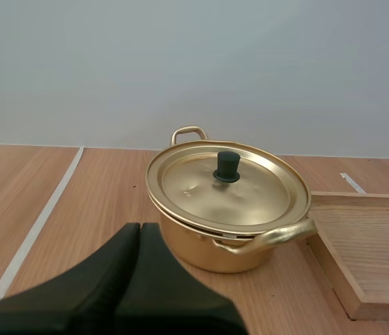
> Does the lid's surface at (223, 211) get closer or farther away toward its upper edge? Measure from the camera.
Farther away
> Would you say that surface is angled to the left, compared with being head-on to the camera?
No
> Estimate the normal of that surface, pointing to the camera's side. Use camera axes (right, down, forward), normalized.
(0.08, -0.85, -0.51)
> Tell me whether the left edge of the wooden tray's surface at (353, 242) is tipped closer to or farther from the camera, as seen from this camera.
Closer
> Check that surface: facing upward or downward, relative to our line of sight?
Up
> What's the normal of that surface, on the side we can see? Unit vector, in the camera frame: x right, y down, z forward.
(0.08, -0.86, -0.51)
